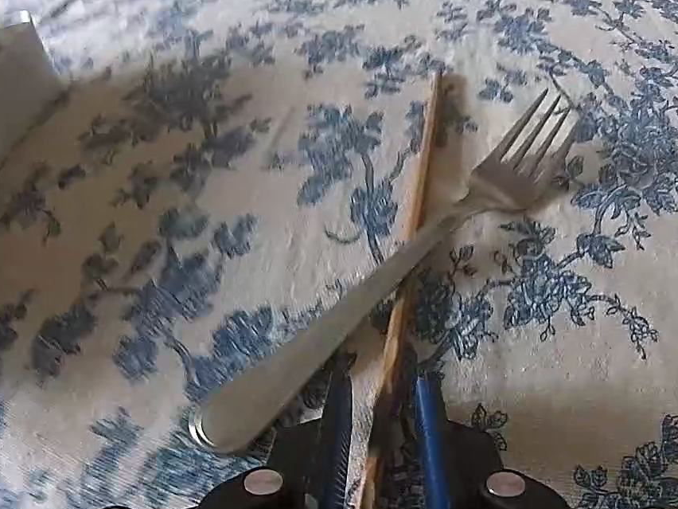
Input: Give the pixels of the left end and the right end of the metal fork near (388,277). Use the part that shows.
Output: (199,444) and (577,109)
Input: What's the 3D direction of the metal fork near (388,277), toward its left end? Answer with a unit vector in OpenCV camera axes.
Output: x=-0.72, y=0.58, z=-0.37
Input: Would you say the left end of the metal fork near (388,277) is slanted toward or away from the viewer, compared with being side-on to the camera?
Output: Toward.
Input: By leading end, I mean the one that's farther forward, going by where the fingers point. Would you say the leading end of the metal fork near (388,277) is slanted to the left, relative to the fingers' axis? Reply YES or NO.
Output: NO
